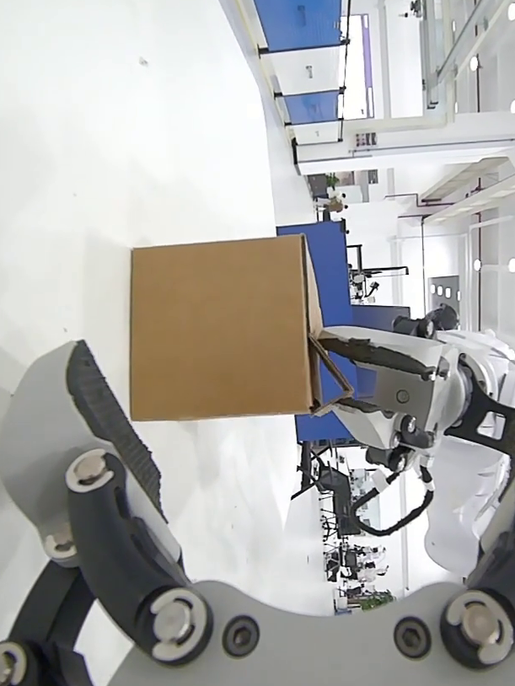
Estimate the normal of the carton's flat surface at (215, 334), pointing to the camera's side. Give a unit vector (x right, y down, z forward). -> (-0.22, -0.13, -0.97)
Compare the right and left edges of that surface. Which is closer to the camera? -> Right
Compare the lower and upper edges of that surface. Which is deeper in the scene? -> Upper
